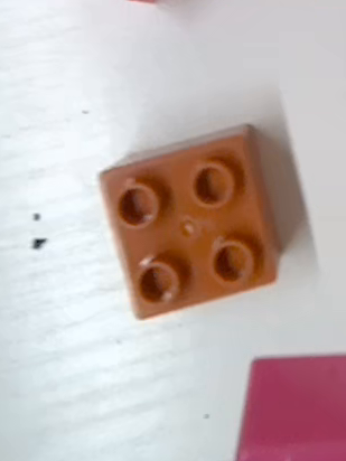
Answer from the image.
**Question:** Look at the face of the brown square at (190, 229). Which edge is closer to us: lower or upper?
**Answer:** Upper.

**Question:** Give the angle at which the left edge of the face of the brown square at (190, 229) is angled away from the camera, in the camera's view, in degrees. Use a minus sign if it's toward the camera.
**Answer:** 7

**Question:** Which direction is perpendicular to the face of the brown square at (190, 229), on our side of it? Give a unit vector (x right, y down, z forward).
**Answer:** (-0.14, 0.25, -0.96)

